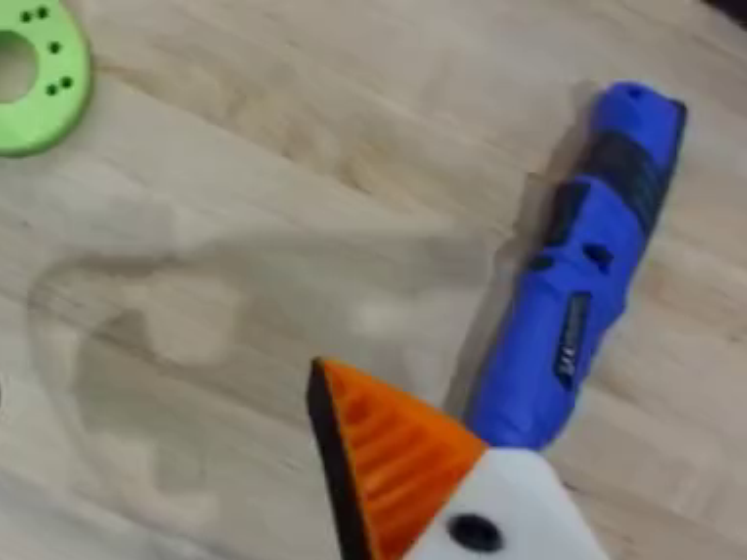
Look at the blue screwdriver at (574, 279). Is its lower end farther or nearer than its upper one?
Nearer.
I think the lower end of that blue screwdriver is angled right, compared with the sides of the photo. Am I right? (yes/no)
No.
